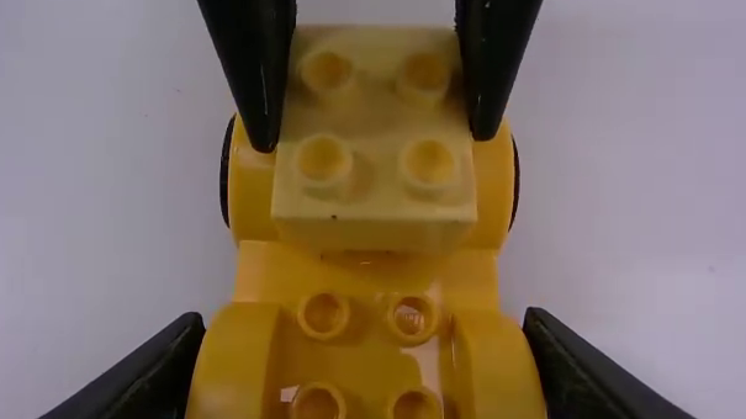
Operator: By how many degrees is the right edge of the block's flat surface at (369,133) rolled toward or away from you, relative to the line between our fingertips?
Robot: Toward me by 1°.
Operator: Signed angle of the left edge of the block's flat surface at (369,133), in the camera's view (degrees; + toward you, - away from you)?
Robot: -1
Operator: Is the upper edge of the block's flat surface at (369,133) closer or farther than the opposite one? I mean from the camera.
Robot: Farther.
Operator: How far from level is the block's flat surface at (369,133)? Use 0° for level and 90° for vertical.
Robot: 6°.
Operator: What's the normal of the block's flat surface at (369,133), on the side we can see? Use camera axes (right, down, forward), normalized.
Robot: x=0.00, y=-0.30, z=-0.95
